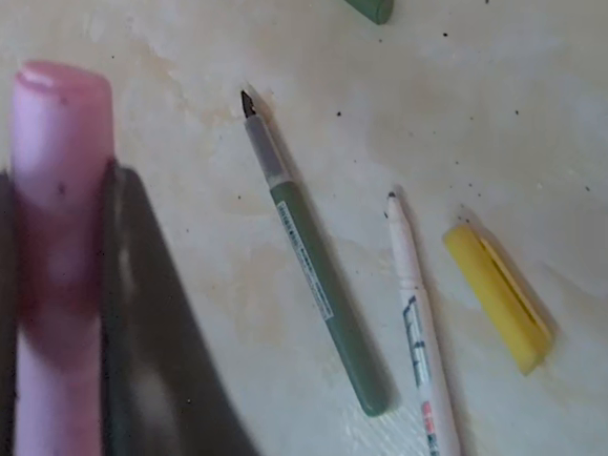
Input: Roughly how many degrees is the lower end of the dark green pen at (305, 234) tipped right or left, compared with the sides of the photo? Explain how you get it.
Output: Ends: lower (382, 414); upper (243, 90)
Result: 23 degrees right
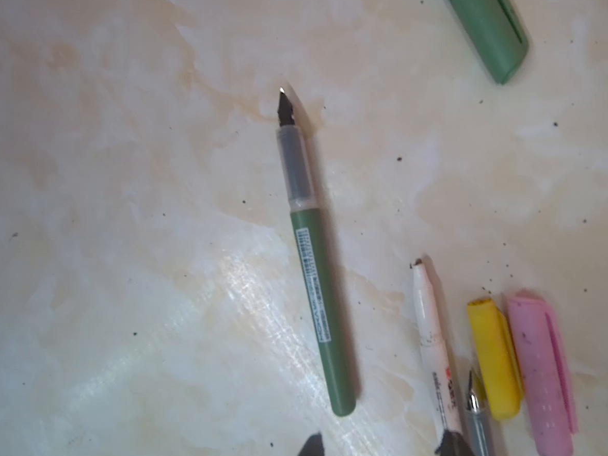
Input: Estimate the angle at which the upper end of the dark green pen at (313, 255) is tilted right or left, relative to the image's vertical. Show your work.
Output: Ends: upper (280, 88); lower (346, 415)
Result: 11 degrees left
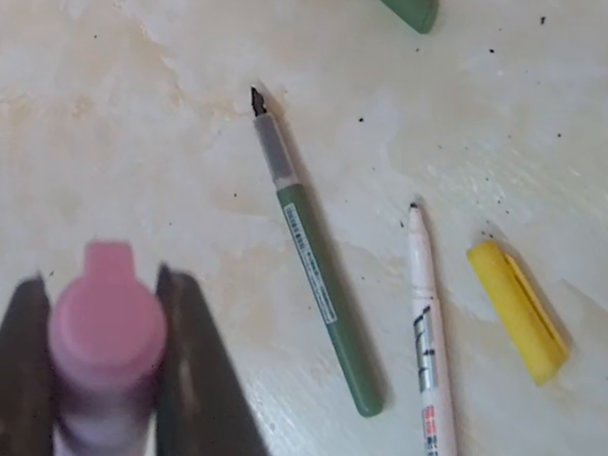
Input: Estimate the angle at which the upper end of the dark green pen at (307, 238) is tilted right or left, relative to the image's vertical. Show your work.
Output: Ends: upper (252, 88); lower (373, 415)
Result: 20 degrees left
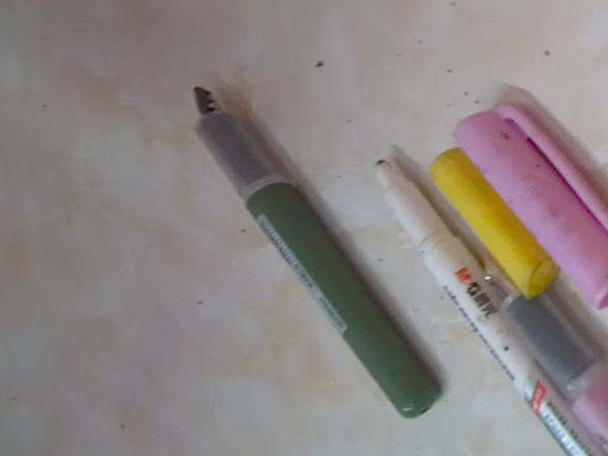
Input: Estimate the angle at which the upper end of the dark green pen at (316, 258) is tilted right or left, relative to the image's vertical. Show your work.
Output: Ends: upper (193, 89); lower (427, 409)
Result: 36 degrees left
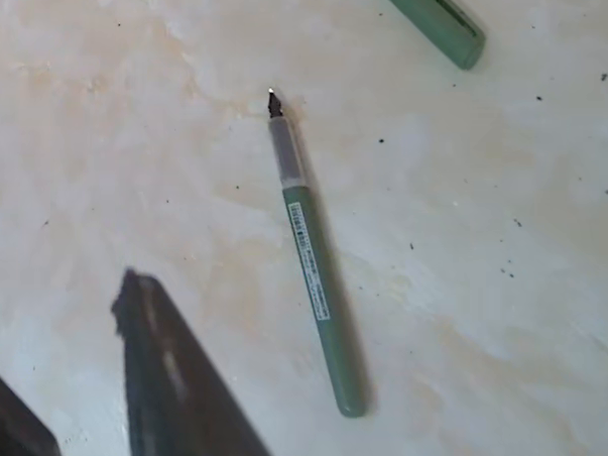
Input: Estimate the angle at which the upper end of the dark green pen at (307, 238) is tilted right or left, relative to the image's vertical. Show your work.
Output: Ends: upper (268, 89); lower (355, 416)
Result: 15 degrees left
